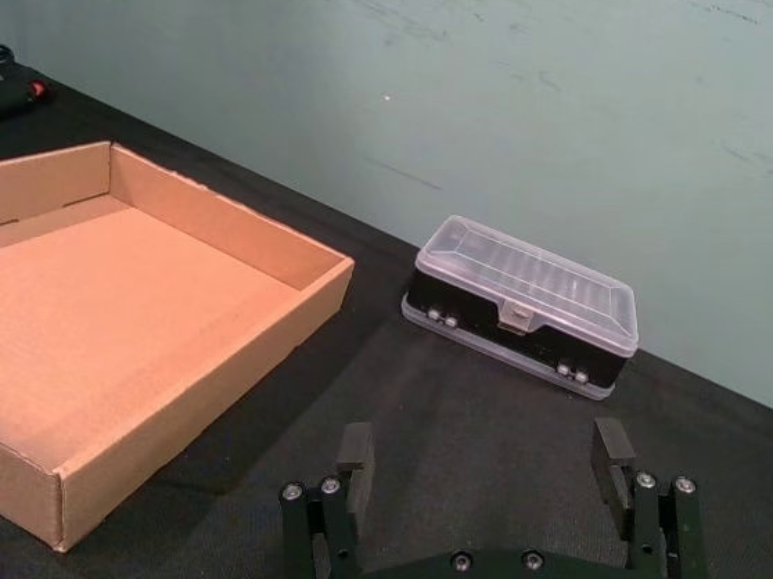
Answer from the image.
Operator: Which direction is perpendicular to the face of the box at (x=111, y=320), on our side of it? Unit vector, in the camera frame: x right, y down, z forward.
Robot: x=0.26, y=-0.81, z=-0.53
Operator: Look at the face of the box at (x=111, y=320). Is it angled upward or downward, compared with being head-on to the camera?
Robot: up
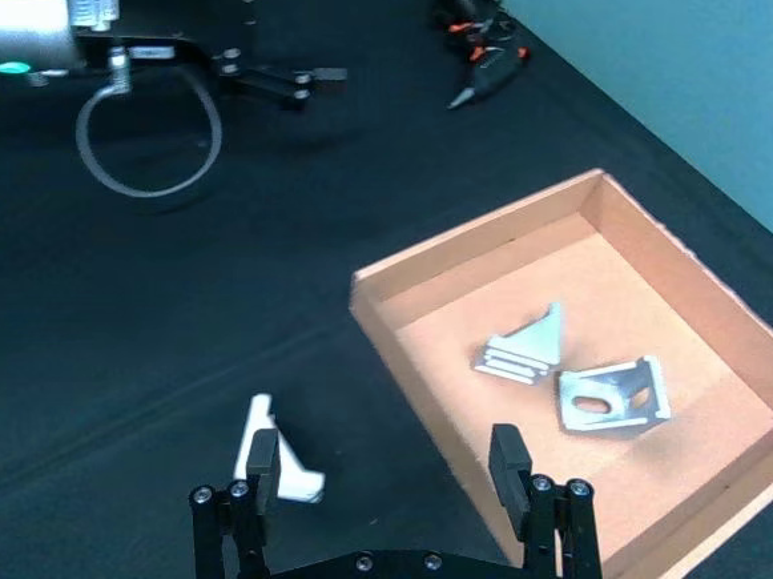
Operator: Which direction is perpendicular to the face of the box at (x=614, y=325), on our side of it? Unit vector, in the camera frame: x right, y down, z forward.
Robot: x=0.16, y=-0.52, z=-0.84
